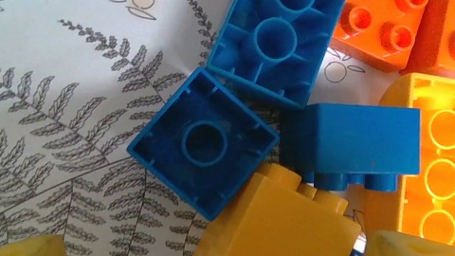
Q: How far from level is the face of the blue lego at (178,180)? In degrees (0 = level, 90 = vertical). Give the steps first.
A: Normal (right, down, forward): [0.18, -0.09, -0.98]
Up: [0.20, -0.01, -0.98]
Result: 5°
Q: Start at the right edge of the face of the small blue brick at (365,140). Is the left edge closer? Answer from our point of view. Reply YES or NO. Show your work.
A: Normal (right, down, forward): [0.18, 0.01, -0.98]
Result: YES
